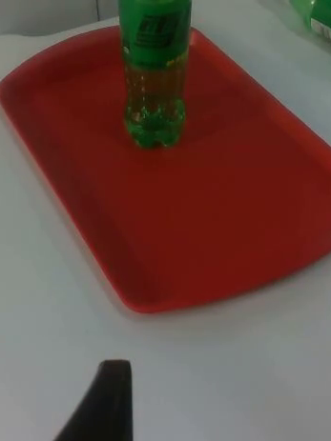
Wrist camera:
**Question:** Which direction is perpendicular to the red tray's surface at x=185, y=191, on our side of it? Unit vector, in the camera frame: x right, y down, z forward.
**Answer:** x=0.02, y=-0.67, z=-0.74

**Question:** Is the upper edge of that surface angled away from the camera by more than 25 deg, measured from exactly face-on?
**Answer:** Yes.

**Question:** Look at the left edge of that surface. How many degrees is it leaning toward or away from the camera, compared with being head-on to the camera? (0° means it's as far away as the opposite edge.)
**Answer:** 4 deg toward the camera.

